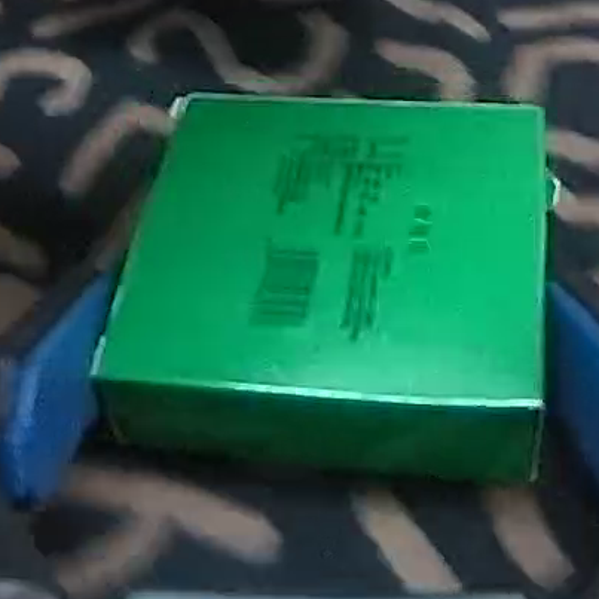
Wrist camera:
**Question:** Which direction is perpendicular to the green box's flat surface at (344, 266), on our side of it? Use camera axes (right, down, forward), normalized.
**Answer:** x=-0.09, y=-0.55, z=-0.83

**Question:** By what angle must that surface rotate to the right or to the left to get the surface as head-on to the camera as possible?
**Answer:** turn it 4° to the right

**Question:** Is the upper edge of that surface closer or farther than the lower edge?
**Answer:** farther

